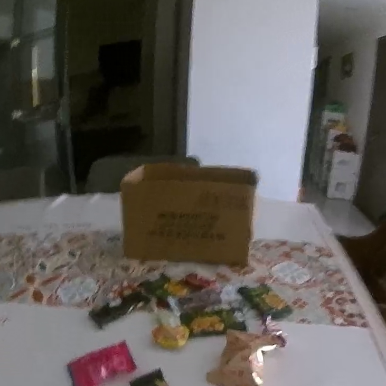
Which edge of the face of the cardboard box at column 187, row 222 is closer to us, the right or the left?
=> right
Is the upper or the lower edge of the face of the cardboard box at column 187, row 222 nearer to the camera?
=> upper
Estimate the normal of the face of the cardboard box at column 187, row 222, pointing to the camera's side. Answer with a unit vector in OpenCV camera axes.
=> x=-0.15, y=0.28, z=-0.95
